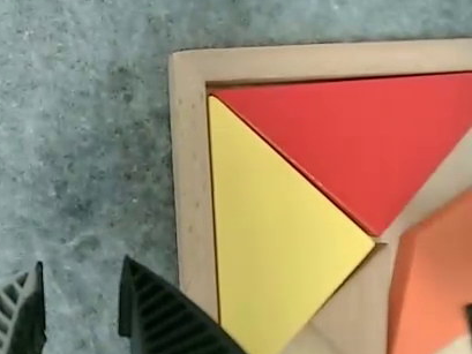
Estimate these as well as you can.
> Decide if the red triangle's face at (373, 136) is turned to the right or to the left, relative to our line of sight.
to the right
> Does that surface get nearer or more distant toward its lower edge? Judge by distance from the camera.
nearer
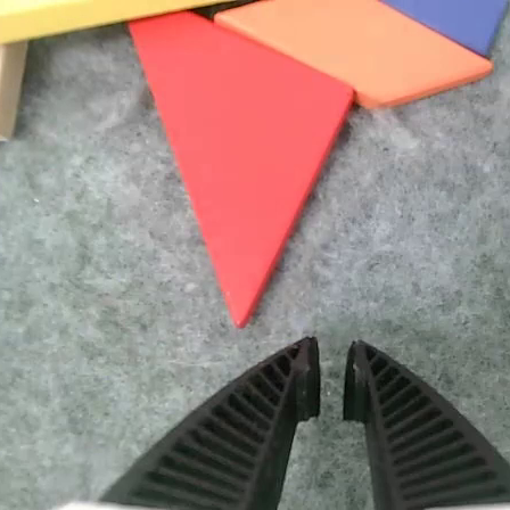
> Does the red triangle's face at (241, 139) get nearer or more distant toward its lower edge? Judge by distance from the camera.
nearer
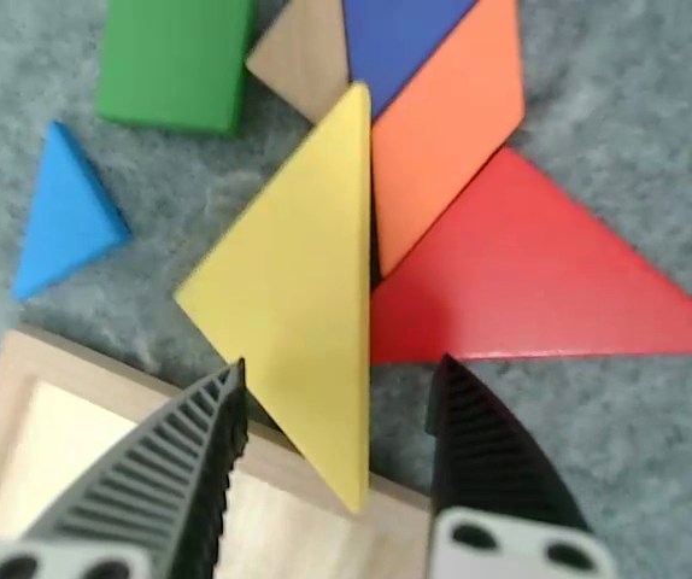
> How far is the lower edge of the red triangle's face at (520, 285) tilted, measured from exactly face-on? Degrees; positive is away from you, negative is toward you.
6
